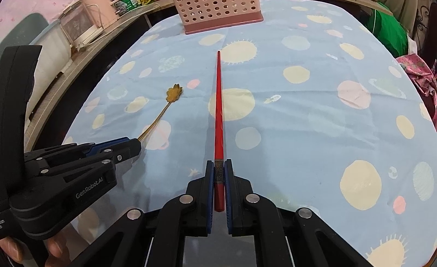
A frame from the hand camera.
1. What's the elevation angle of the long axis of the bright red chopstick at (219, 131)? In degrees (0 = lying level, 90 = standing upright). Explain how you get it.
Ends: upper (219, 50); lower (219, 211)
Axis, lower to upper (right, down, forward): (0.00, -0.77, 0.64)
Up: (-0.24, -0.53, -0.81)
Result: 6°.
